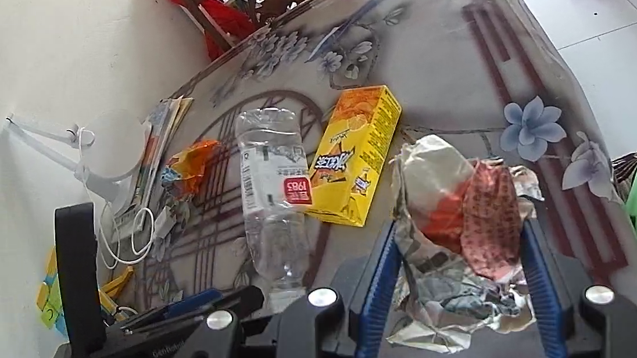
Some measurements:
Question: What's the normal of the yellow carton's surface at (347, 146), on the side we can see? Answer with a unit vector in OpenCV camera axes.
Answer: (-0.60, -0.47, -0.65)

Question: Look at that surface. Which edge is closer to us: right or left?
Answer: right

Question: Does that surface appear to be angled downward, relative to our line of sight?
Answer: no

